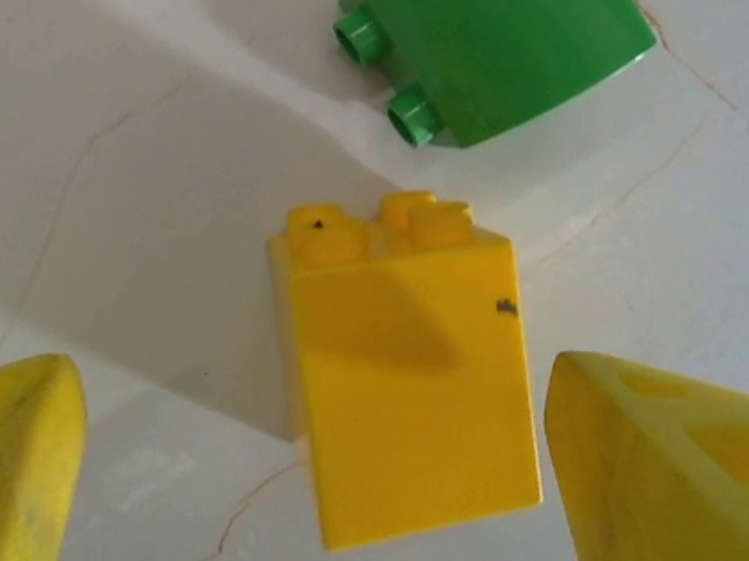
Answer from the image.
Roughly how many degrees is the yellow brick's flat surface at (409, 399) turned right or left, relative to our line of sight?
right by 16°
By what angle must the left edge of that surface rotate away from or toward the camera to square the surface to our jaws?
turn it away from the camera by 7°
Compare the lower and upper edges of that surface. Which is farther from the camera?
lower
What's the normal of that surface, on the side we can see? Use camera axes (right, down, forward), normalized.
x=0.21, y=0.22, z=-0.95
